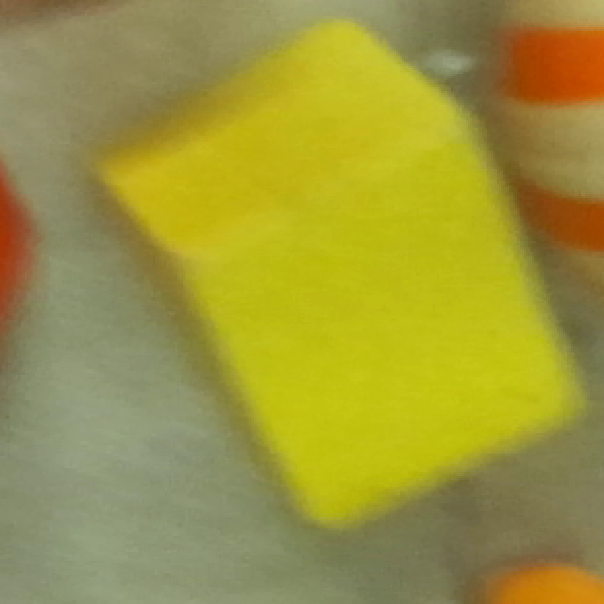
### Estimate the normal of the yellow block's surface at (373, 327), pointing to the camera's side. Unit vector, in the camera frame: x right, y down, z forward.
x=0.21, y=0.49, z=-0.85

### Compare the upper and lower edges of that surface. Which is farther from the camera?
Lower.

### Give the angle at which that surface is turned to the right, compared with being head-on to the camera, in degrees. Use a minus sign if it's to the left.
16

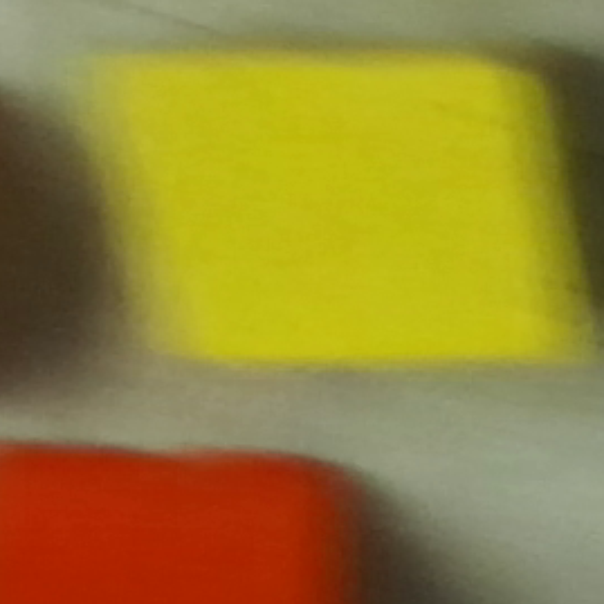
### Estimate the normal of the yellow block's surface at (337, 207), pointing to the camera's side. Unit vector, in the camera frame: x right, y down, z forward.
x=-0.17, y=0.32, z=-0.93

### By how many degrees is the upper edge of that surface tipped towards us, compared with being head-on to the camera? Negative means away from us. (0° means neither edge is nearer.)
17

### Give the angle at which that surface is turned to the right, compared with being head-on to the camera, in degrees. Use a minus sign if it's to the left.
-10

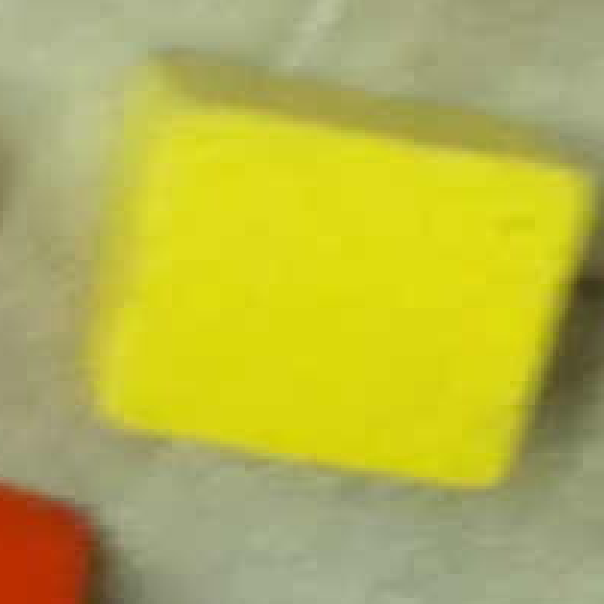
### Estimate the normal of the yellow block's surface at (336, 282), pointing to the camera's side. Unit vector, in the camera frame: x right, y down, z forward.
x=0.08, y=0.35, z=-0.93

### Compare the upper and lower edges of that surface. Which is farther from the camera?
Lower.

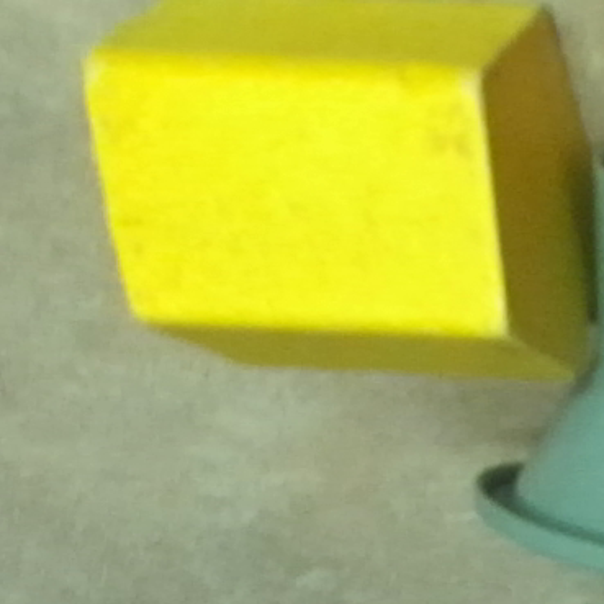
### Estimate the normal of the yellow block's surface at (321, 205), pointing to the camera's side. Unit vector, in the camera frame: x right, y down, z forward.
x=-0.38, y=0.15, z=-0.91

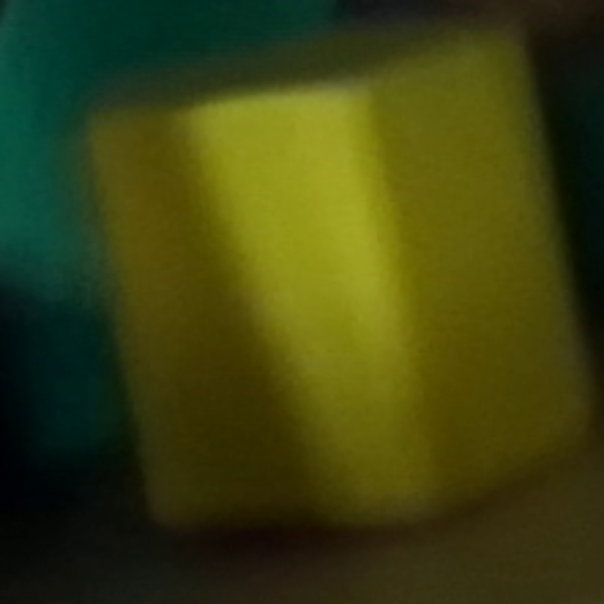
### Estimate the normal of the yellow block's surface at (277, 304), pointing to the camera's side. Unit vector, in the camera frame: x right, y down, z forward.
x=-0.52, y=0.10, z=-0.85

